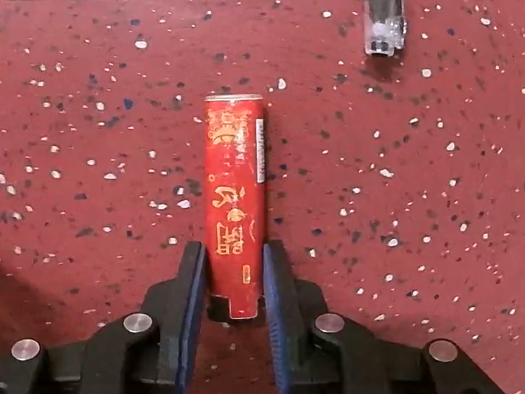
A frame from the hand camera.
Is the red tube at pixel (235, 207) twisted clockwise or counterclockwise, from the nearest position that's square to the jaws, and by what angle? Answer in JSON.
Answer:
{"direction": "none", "degrees": 0}
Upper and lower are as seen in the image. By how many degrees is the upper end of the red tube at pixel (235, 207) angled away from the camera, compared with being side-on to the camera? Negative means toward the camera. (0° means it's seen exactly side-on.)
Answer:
-8
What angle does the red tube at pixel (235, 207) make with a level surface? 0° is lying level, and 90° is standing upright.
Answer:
7 degrees
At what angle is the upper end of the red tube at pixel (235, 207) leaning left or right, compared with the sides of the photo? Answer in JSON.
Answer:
{"direction": "none", "degrees": 0}
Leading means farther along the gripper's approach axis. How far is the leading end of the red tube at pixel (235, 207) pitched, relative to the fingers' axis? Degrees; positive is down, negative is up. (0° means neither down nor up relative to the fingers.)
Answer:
-74
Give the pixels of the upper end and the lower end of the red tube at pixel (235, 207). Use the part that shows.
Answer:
(234, 93) and (235, 321)
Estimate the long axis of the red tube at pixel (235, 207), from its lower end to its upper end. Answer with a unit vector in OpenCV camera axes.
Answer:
[0.00, -1.00, -0.10]
